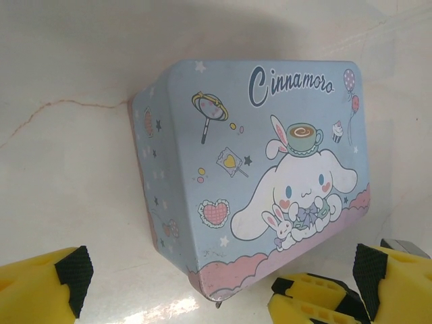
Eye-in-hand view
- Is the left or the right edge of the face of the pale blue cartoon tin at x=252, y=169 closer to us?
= left
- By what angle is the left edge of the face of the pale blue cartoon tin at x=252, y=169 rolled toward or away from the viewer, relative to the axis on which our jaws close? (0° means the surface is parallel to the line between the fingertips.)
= toward by 34°
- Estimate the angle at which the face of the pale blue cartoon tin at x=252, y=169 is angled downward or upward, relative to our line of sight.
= down by 2°
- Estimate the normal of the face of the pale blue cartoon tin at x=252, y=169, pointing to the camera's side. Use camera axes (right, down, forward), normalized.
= [0.54, 0.01, -0.84]
